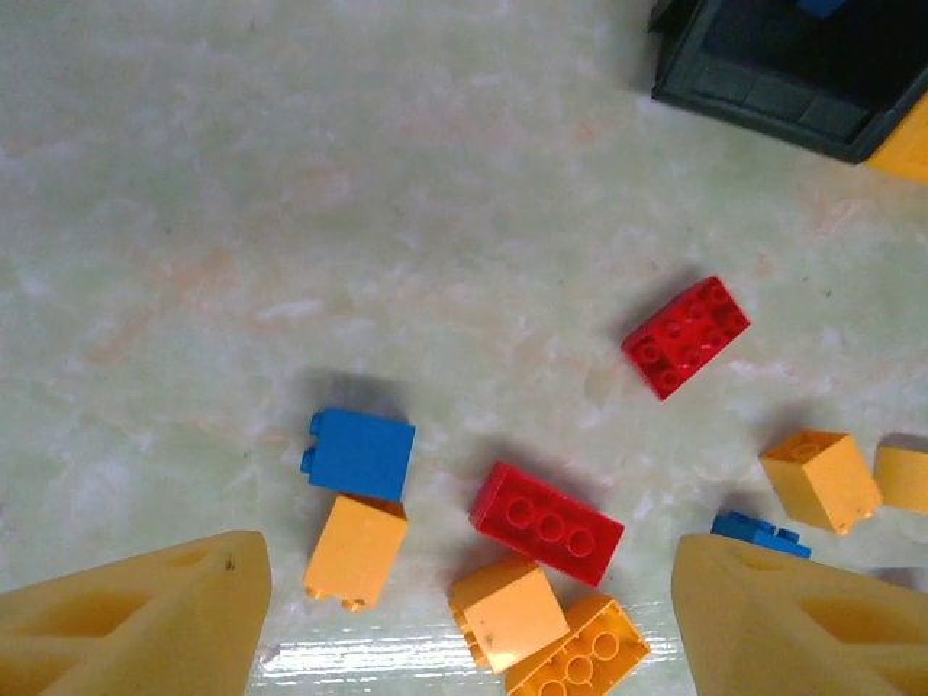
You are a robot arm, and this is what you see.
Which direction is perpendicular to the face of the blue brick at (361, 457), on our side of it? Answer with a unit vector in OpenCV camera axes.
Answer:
x=0.19, y=-0.10, z=-0.98
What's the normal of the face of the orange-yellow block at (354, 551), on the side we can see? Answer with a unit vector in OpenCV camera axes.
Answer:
x=0.17, y=-0.07, z=-0.98
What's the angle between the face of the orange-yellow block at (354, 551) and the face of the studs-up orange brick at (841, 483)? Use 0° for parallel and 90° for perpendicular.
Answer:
1 deg
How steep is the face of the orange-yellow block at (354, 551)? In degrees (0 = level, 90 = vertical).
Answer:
0 deg
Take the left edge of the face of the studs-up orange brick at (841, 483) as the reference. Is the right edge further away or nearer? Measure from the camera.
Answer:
further away
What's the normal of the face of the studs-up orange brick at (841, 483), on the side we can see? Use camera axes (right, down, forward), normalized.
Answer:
x=0.16, y=-0.08, z=-0.98
